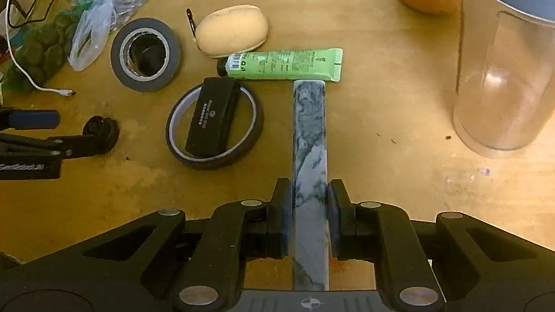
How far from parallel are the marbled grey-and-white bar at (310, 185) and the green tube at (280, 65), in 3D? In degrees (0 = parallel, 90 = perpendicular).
87°
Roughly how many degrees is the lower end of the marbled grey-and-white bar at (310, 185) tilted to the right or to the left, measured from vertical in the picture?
0°
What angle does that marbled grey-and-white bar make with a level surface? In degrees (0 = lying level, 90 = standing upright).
1°
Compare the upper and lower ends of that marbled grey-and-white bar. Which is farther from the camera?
upper
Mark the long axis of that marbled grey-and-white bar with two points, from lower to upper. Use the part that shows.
(309, 290) and (311, 80)
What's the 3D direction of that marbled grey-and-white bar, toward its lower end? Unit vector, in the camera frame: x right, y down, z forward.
x=-0.05, y=0.89, z=-0.44
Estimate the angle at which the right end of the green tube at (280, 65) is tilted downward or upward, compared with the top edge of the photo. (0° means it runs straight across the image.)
1° up
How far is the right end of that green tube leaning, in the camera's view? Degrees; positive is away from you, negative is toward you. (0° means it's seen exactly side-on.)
-12
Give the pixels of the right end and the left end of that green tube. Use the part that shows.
(342, 64) and (217, 67)
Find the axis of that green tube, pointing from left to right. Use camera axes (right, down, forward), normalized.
x=0.98, y=0.02, z=-0.20
